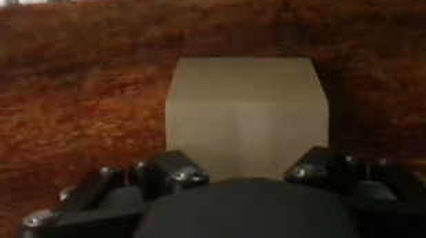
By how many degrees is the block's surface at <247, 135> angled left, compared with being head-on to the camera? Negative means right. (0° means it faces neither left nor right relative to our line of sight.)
3
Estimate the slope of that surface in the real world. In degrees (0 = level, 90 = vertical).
4°
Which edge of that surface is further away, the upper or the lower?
lower
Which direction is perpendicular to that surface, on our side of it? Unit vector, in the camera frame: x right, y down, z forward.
(-0.10, 0.27, -0.96)
